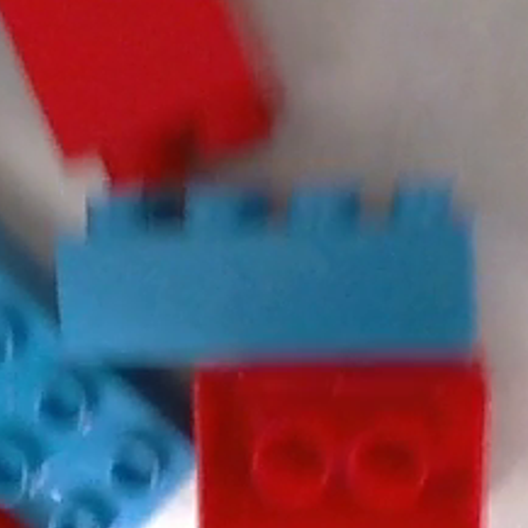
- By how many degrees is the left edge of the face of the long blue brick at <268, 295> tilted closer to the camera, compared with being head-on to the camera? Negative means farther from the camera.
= -11
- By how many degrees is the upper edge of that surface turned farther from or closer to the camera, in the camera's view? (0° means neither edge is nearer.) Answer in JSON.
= {"direction": "closer", "degrees": 9}
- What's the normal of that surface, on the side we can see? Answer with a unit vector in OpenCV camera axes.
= (-0.19, 0.11, -0.97)
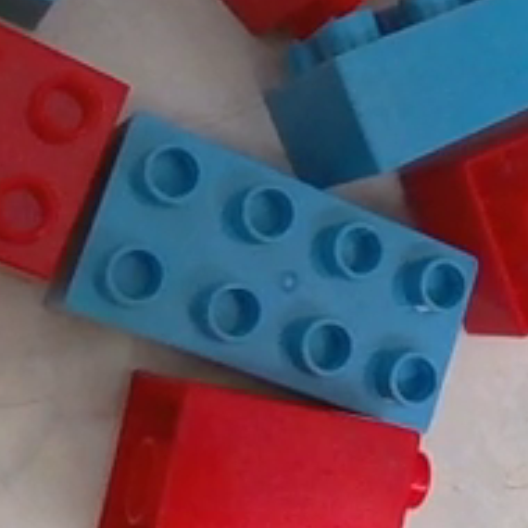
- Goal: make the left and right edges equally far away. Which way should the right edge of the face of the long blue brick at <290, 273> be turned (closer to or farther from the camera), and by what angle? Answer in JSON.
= {"turn": "closer", "degrees": 22}
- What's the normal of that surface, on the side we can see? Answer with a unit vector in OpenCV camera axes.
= (0.35, -0.05, -0.94)
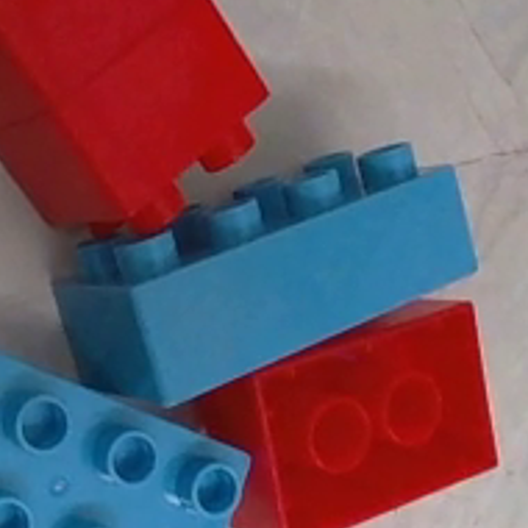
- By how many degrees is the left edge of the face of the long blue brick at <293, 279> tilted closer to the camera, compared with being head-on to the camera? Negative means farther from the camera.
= 34
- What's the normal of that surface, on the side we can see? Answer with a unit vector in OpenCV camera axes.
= (0.54, 0.01, -0.84)
